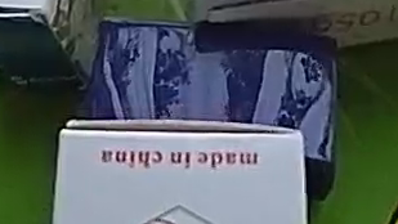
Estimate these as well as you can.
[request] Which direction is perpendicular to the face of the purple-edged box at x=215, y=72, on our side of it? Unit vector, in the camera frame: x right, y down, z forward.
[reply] (-0.05, -0.43, -0.90)
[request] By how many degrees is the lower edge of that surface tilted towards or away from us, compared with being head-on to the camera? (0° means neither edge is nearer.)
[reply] 29 degrees towards.
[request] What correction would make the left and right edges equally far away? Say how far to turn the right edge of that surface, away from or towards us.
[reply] Turn it 2 degrees away from us.
